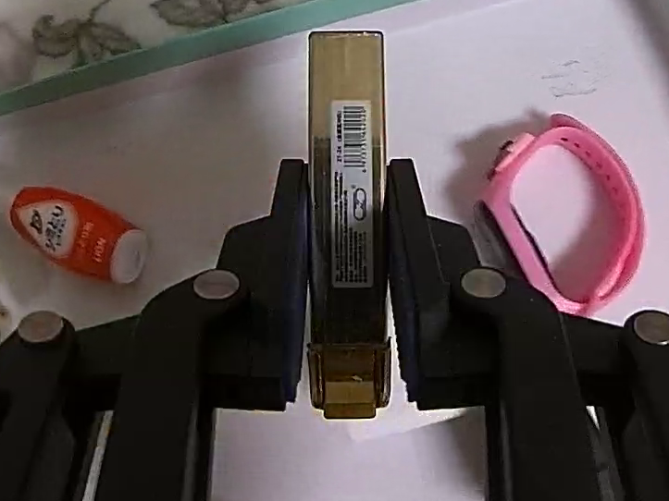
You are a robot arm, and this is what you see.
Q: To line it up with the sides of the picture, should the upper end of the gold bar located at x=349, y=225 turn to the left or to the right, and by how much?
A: Turn it right by 1°.
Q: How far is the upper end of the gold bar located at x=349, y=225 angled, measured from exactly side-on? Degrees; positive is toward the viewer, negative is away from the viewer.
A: 3
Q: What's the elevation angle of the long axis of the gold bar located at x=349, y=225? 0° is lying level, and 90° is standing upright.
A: 10°.
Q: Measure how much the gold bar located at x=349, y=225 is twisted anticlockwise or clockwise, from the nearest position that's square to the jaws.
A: Anticlockwise by 1°.
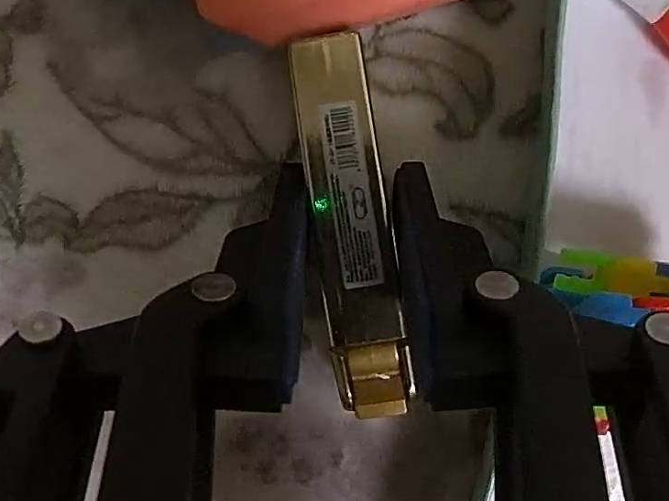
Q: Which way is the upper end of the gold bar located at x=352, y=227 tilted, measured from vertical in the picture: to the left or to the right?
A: Left.
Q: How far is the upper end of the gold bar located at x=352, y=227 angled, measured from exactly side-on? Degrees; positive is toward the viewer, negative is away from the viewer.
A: 4
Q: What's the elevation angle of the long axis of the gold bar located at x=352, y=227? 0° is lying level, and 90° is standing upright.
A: 0°.
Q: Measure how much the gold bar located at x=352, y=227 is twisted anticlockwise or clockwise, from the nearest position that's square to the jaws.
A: Anticlockwise by 10°.
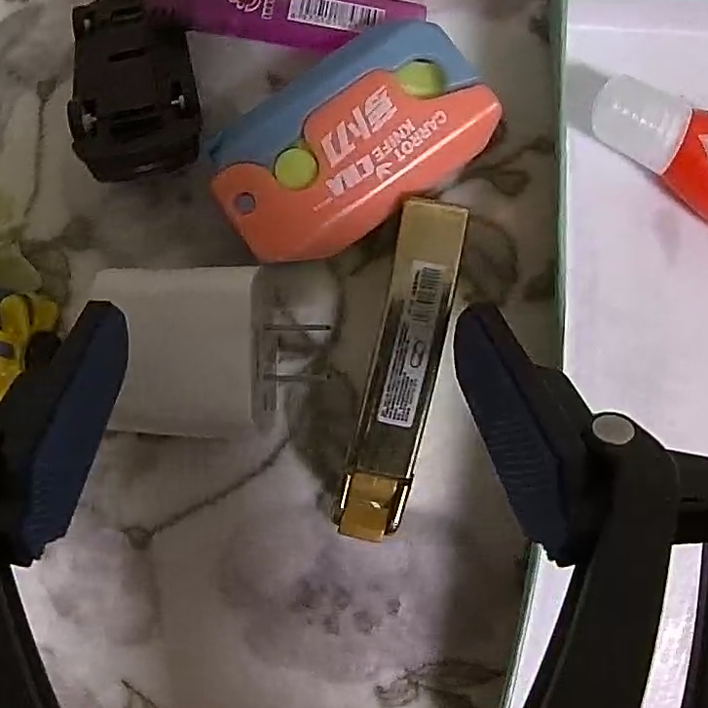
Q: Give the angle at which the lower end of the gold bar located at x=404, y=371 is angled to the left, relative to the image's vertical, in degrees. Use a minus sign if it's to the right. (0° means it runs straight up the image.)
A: 12
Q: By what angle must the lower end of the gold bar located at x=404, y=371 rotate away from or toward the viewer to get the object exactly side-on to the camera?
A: Turn it toward the viewer by 4°.
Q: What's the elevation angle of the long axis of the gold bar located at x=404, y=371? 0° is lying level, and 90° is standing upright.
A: 0°.
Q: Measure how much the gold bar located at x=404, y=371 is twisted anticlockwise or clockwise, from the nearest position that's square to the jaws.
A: Clockwise by 14°.
